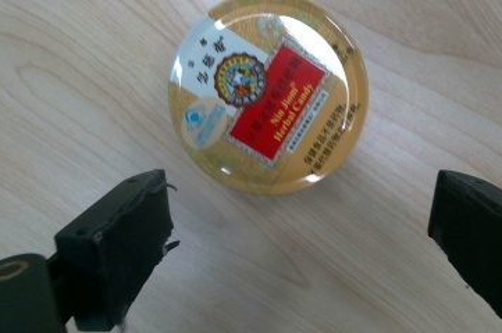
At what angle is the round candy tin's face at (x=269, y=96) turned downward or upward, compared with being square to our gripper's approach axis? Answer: Upward by 9 deg.
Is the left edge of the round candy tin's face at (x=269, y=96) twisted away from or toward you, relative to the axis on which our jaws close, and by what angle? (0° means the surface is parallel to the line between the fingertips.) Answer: Toward me by 3 deg.
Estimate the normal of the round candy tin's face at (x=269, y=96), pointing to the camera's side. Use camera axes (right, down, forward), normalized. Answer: x=-0.03, y=0.14, z=-0.99
